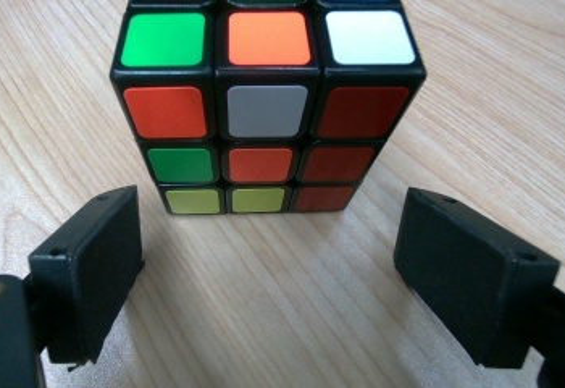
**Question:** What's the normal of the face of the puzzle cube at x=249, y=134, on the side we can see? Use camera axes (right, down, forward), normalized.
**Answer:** [0.07, 0.87, -0.48]

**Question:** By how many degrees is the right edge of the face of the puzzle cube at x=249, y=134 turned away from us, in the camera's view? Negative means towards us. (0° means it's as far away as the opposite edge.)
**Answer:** 3

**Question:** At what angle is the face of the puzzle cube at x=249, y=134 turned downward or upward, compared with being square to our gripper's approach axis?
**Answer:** down by 43°

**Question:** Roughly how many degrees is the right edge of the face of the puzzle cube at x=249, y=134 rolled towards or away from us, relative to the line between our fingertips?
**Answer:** 0°

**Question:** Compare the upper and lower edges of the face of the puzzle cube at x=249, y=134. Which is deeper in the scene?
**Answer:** lower

